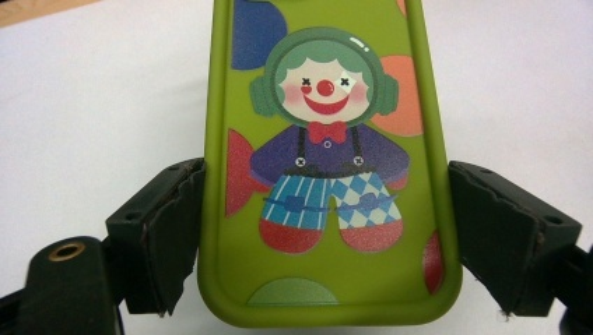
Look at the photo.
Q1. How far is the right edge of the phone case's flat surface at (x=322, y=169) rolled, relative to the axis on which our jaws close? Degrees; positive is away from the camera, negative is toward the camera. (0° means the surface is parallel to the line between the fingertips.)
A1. 1

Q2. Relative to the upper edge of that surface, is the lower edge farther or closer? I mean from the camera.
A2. closer

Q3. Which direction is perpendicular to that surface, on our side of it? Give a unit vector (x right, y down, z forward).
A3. [0.02, -0.25, -0.97]

